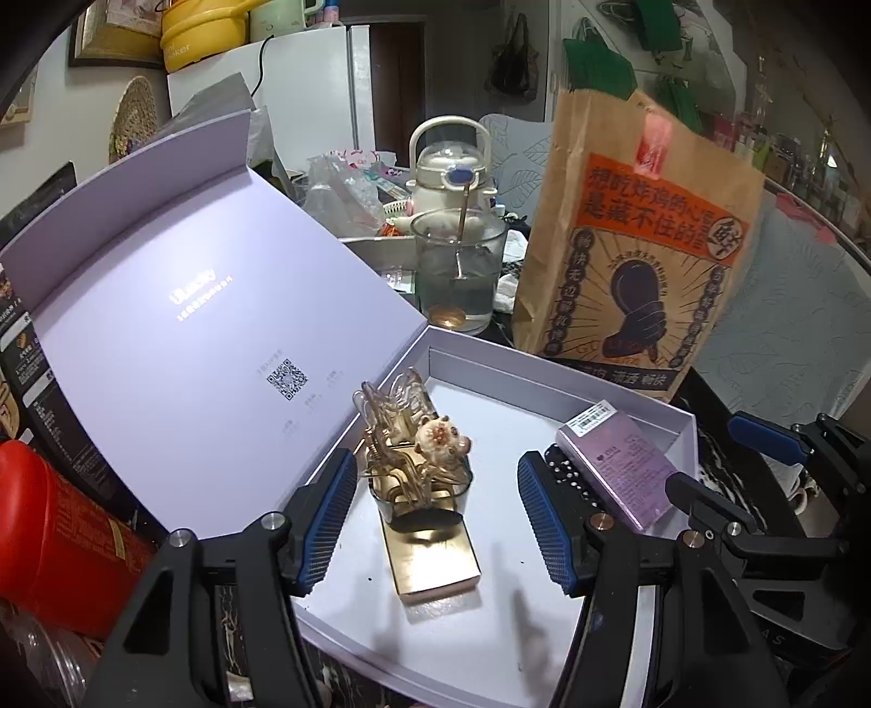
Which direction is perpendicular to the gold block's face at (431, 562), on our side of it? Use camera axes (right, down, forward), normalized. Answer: [-0.02, -0.71, -0.70]
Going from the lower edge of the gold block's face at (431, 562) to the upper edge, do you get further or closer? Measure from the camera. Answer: Further.
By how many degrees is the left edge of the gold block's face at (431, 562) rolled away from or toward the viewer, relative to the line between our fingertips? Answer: Away by 2 degrees.
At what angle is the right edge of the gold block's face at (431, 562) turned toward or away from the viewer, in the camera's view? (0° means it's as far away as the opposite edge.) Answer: Toward by 1 degree.
